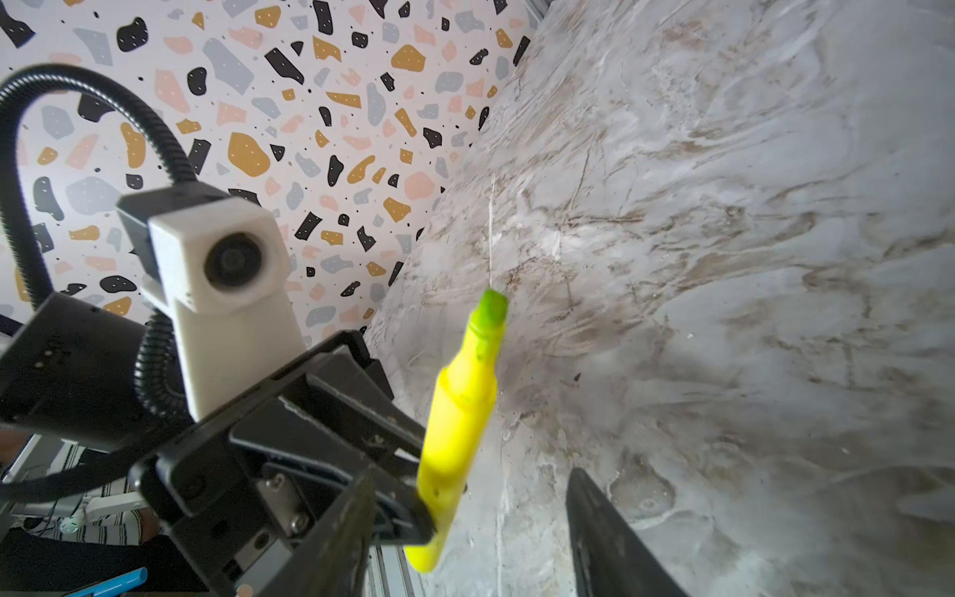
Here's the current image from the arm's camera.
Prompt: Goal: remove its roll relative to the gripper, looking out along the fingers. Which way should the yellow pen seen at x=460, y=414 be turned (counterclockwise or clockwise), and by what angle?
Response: Turn it CCW by 11 degrees

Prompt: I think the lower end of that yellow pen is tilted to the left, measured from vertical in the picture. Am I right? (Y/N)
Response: Y

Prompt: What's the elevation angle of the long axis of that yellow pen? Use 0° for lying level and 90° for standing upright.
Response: 28 degrees

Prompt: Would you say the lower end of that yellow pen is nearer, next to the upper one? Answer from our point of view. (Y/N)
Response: N

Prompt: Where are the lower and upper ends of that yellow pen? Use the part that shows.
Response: x=420, y=572 and x=491, y=289

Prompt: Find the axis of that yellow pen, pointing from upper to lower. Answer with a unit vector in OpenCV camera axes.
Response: [-0.21, 0.85, 0.49]

